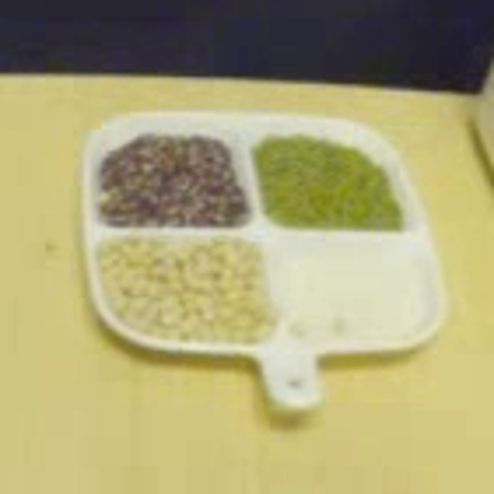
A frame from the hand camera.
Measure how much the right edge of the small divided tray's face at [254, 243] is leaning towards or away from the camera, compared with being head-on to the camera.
away by 11°
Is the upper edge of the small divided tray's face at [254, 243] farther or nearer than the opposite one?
farther
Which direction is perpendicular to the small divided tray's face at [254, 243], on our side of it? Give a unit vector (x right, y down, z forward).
x=0.13, y=-0.70, z=-0.71
